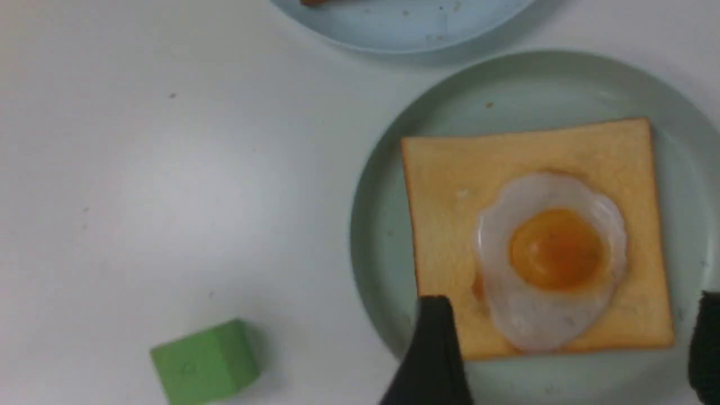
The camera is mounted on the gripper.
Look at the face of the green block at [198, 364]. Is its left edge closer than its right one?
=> no
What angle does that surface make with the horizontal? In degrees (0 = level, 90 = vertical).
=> 2°
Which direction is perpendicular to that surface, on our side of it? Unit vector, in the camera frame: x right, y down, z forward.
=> x=-0.10, y=-0.06, z=-0.99
